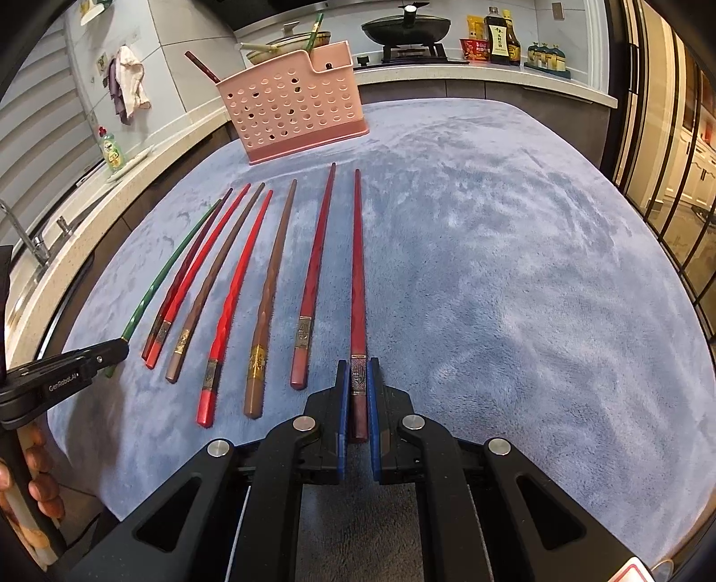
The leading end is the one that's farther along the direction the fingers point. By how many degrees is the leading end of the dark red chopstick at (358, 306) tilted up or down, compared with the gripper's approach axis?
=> up by 35°
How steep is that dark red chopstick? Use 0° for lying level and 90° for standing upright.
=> 2°
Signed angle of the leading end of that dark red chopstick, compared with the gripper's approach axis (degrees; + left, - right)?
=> 1
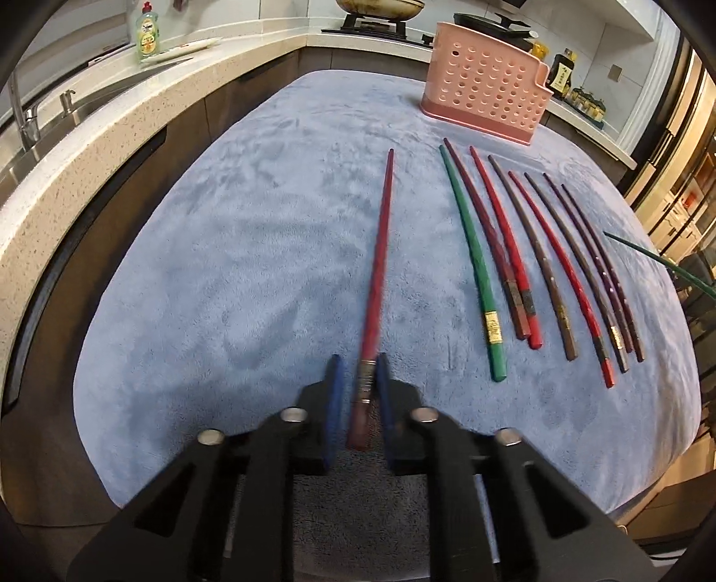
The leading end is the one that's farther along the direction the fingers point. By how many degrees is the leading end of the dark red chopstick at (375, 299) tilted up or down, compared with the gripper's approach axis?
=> up by 41°
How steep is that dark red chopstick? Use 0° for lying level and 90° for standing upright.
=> 0°
